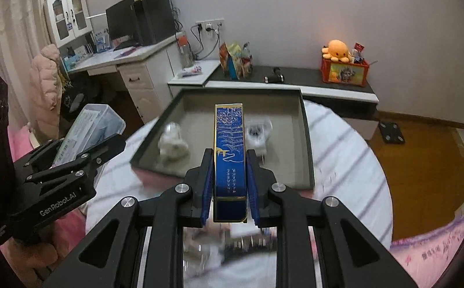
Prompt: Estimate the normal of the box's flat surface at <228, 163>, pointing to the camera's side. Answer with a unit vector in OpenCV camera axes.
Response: [0.06, -0.43, -0.90]

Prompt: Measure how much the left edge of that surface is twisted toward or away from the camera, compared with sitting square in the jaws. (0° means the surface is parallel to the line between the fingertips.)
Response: 2 deg toward the camera

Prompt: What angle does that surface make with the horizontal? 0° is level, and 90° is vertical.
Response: 19 deg

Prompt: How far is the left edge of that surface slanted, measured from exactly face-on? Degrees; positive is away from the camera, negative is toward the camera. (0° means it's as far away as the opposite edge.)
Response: -3

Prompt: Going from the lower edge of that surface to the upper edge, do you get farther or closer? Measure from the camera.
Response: Farther

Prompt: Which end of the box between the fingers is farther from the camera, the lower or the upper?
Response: The upper end

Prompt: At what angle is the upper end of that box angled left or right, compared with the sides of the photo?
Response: 0 deg

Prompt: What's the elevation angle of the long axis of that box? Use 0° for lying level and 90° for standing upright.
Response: 18 deg

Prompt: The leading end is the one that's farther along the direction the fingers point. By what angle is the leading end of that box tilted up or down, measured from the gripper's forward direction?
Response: 40 deg up

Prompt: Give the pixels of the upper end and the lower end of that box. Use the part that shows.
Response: <229, 103> and <230, 222>

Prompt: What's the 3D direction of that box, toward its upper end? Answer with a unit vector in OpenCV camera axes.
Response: [-0.01, -0.91, 0.41]

